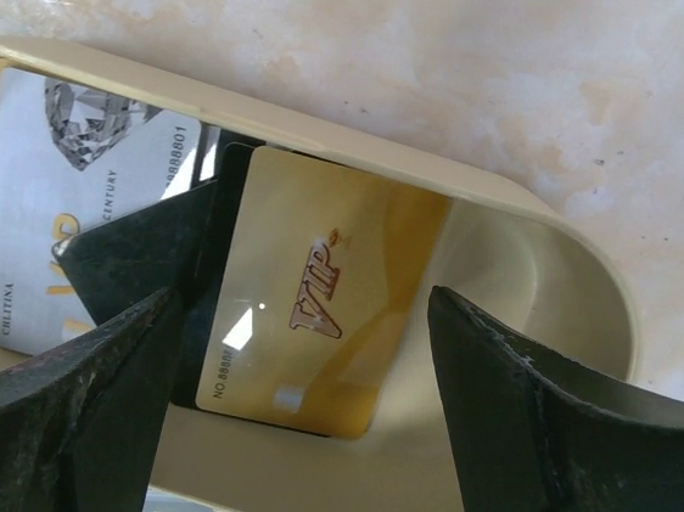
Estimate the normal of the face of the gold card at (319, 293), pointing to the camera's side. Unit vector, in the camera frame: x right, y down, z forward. x=-0.01, y=0.37, z=-0.93
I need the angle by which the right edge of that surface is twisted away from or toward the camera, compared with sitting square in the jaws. Toward the camera by 3 degrees.
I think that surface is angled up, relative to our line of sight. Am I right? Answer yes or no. No.
